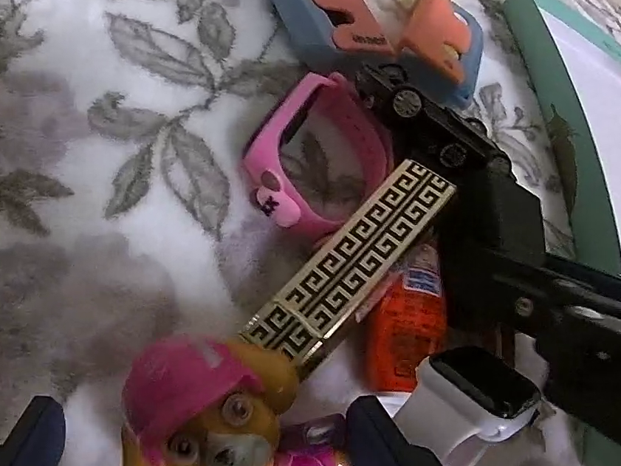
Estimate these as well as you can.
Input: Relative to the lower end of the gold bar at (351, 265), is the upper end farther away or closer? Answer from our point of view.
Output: Farther away.
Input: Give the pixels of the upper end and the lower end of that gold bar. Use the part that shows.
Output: (433, 166) and (265, 362)
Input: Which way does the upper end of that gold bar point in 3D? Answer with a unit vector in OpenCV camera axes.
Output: (0.65, -0.71, 0.29)
